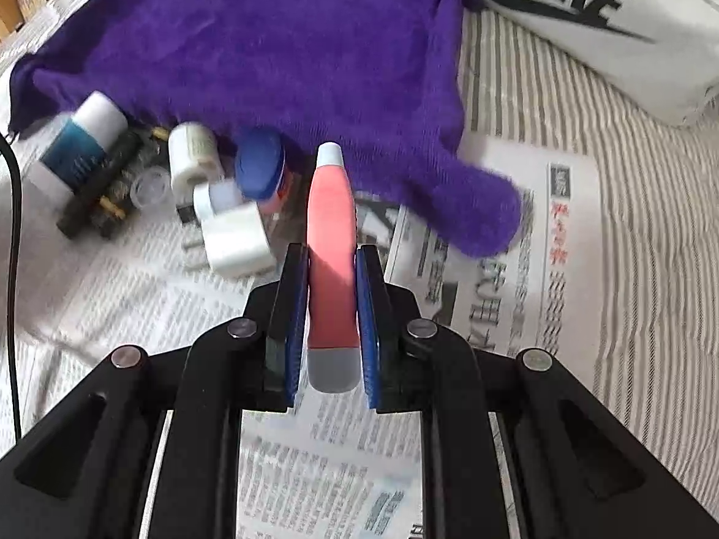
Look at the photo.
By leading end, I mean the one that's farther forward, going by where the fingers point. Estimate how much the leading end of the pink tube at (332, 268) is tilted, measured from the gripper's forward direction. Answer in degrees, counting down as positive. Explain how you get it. Ends: upper (330, 142); lower (333, 393)
Axis, lower to upper (right, down, forward): x=-0.04, y=-0.96, z=0.29
Fingers: x=-0.07, y=-0.52, z=0.85
Result: -41
